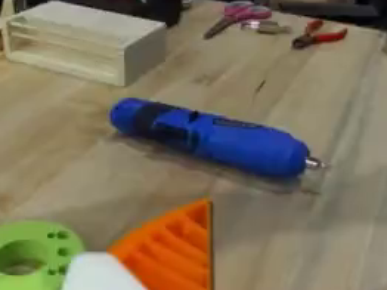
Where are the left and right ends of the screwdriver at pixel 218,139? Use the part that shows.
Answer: 110,110 and 325,168
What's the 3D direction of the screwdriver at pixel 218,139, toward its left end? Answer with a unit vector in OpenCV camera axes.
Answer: x=-0.88, y=-0.25, z=0.40
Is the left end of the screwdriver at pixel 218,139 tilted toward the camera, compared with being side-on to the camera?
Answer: No
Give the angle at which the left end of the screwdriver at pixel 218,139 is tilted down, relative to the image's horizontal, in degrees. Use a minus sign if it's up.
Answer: -15
